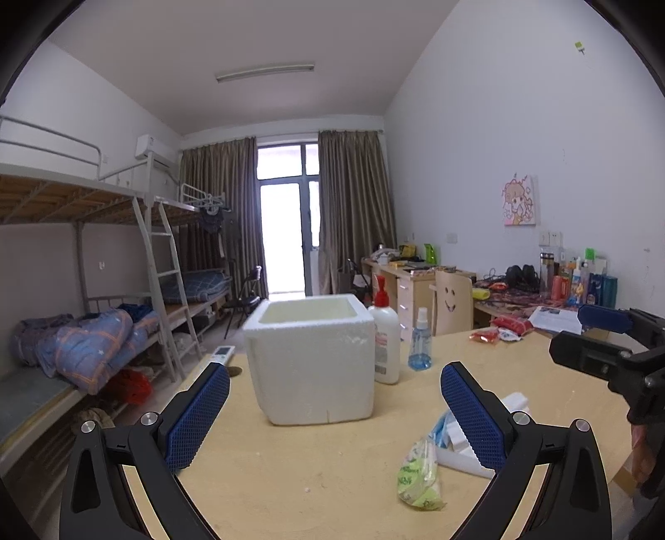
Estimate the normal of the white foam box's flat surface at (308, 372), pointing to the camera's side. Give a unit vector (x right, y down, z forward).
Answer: [0.10, 0.10, -0.99]
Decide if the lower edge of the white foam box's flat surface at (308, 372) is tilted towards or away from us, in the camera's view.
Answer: Away from us.
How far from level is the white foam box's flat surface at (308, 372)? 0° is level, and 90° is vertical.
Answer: 90°.
